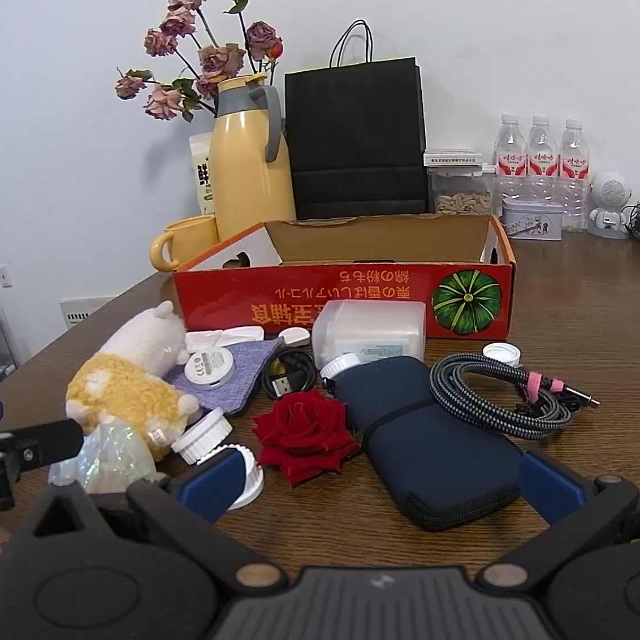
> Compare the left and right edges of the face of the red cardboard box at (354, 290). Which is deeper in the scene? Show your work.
Normal (right, down, forward): x=-0.29, y=0.46, z=-0.84
Result: left
